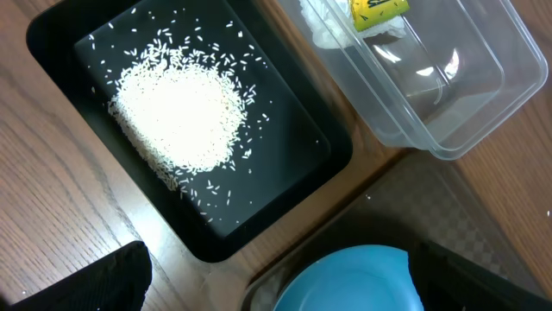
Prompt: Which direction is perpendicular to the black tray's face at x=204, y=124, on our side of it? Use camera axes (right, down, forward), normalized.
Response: [0.14, -0.02, -0.99]

